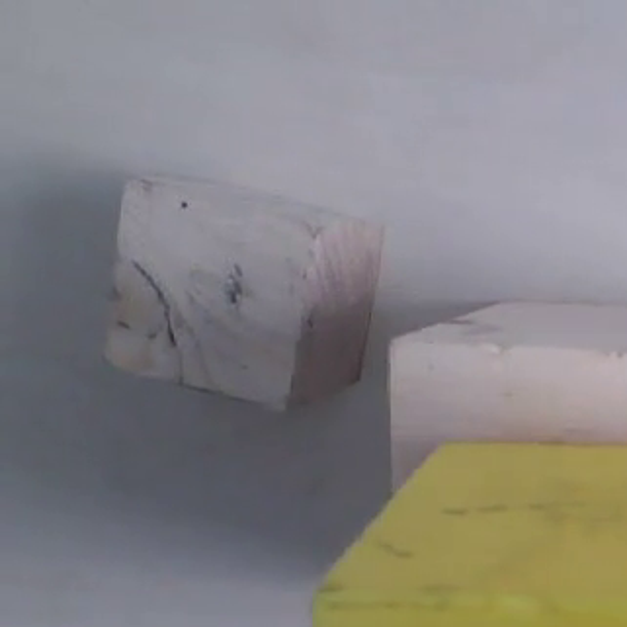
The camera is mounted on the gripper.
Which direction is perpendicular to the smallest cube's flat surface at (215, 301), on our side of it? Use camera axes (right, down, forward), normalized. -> [-0.41, 0.08, -0.91]
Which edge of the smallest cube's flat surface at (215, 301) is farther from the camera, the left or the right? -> Left.
